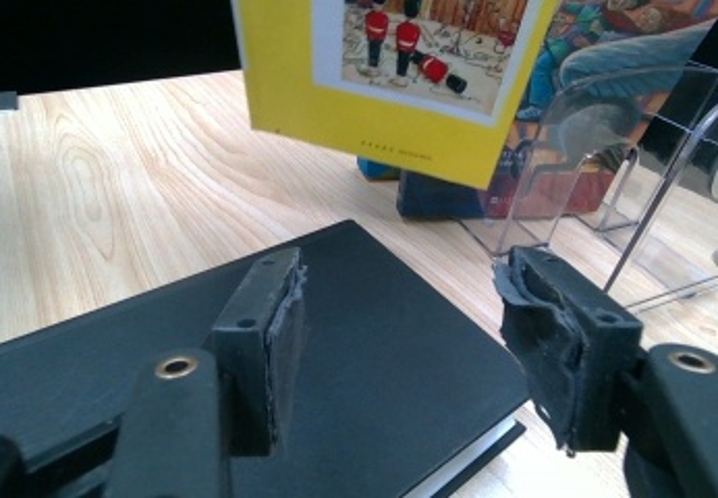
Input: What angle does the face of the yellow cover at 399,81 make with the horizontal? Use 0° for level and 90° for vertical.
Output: 88°
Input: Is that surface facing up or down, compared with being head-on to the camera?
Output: down
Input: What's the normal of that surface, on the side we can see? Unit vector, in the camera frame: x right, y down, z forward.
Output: (-0.20, 0.62, -0.76)
